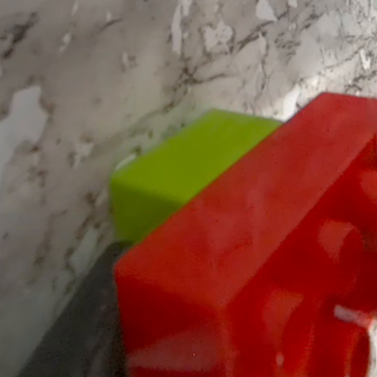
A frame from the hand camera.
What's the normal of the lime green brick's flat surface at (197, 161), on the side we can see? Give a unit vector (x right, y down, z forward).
[-0.16, -0.87, -0.47]

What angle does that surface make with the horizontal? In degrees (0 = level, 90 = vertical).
89 degrees

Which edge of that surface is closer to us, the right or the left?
the right edge

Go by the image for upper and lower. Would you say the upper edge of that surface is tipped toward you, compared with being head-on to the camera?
no

